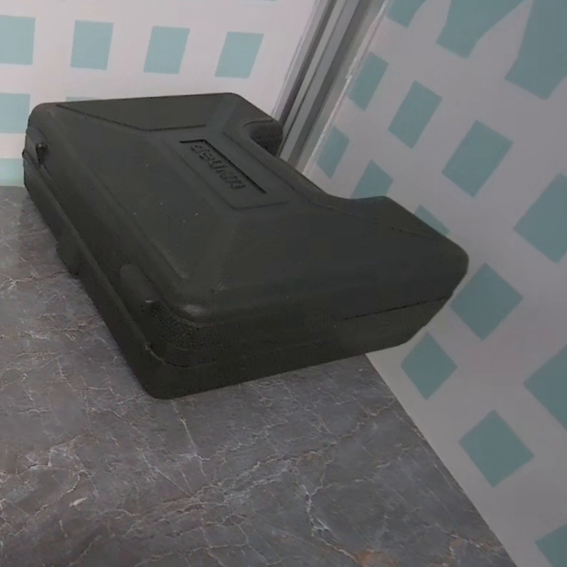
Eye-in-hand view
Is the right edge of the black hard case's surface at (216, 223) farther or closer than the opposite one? Farther
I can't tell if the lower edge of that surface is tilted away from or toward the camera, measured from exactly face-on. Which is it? Toward
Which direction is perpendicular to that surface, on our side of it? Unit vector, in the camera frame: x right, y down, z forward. (0.38, -0.78, -0.50)
